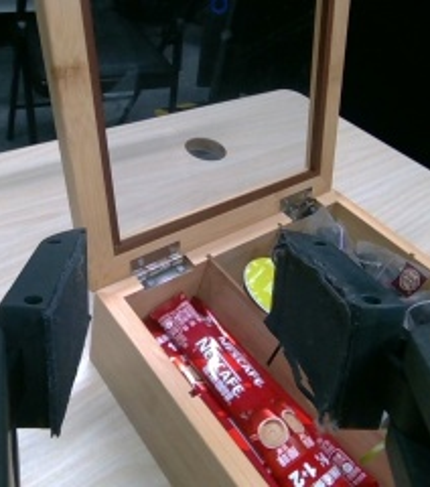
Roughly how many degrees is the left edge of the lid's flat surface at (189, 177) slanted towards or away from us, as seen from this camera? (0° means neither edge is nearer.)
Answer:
42° towards
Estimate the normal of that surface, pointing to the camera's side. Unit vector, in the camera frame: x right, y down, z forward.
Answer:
x=0.70, y=0.19, z=-0.69
